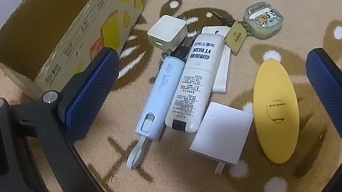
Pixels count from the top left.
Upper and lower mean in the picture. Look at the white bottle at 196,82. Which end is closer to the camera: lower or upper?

Lower

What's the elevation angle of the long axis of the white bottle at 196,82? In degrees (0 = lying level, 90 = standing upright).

7 degrees

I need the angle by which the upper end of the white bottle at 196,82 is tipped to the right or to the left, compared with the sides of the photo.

17 degrees right

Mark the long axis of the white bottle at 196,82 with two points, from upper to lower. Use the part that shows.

212,32 and 181,131

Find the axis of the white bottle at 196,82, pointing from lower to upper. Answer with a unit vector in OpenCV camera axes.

x=0.33, y=-0.91, z=0.25

